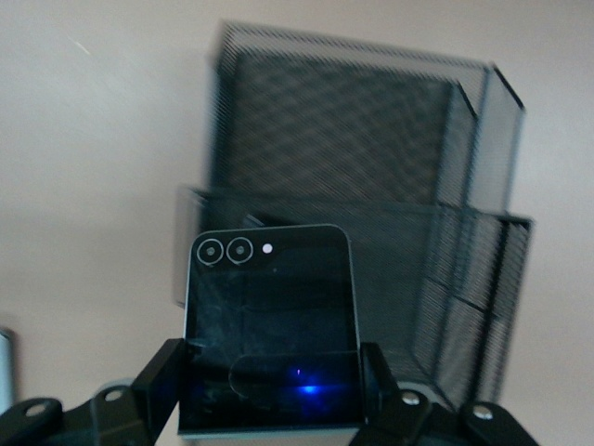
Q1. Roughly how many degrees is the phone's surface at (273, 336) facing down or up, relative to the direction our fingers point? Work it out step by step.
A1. Normal (right, down, forward): x=-0.08, y=-0.35, z=-0.93
Fingers: x=0.00, y=-0.11, z=0.99
Result: Up by 27 degrees.

